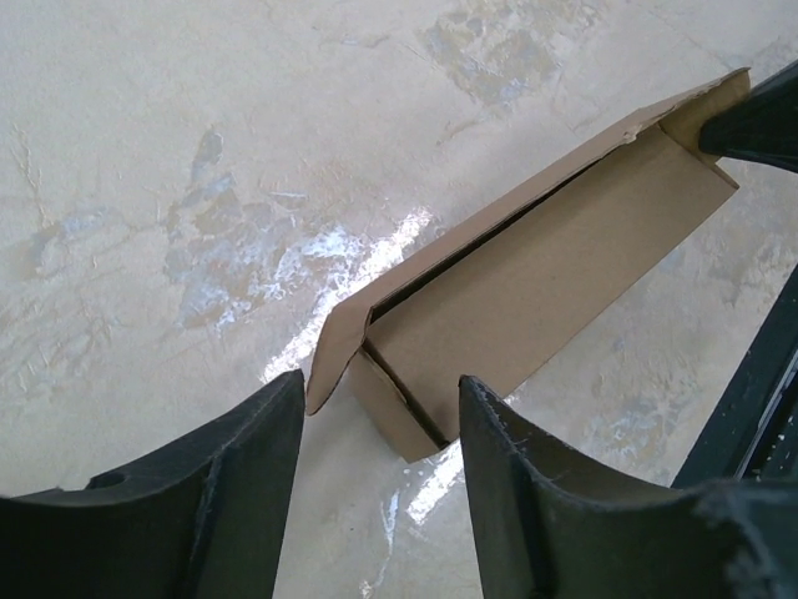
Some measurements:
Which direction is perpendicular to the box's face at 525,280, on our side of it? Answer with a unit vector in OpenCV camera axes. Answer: [0.16, -0.27, -0.95]
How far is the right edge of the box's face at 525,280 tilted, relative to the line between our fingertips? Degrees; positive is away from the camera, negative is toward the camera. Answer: 9
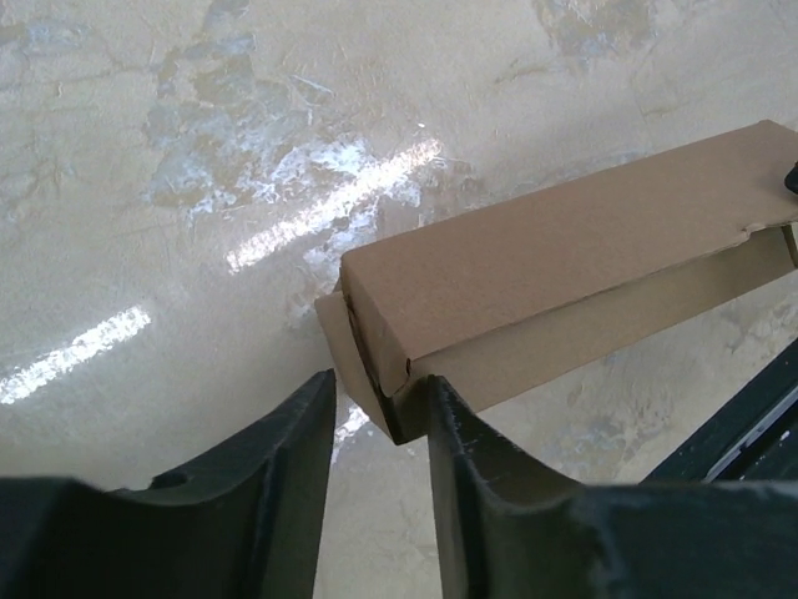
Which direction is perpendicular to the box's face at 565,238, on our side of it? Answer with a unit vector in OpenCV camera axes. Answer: [-0.07, -0.64, -0.76]
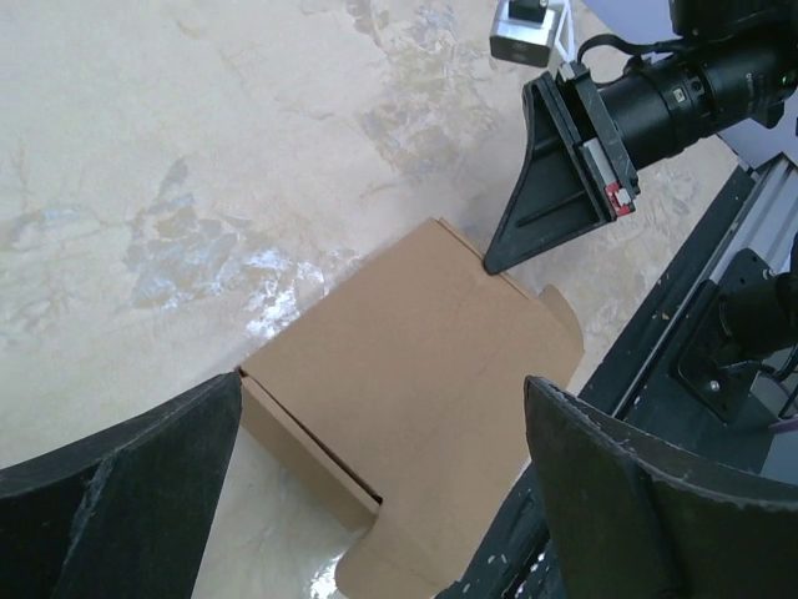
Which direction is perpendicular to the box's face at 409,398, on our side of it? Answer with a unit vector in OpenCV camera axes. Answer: [0.34, -0.53, -0.77]
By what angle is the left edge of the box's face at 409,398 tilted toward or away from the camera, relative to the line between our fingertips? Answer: 20° toward.
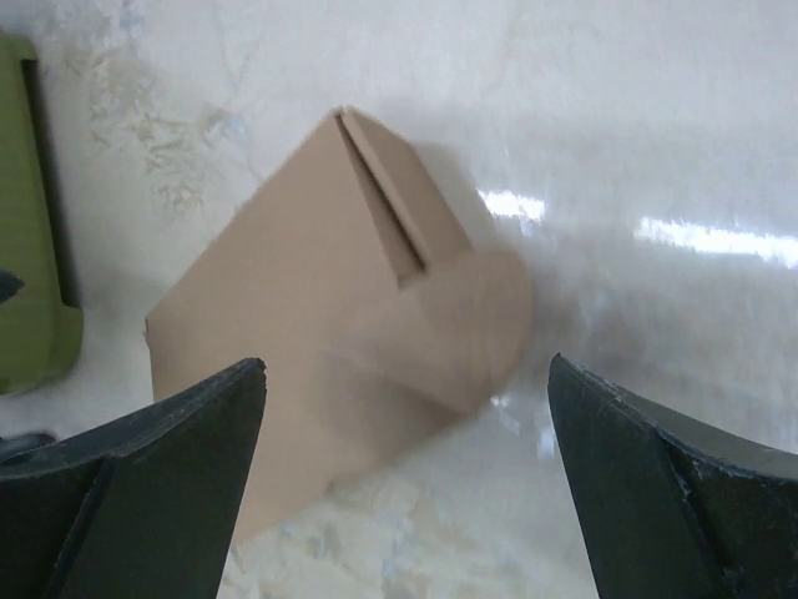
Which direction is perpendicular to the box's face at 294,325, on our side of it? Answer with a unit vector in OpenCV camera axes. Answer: [-0.62, -0.12, -0.77]
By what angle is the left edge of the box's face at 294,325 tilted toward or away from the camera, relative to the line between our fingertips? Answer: 37° away.
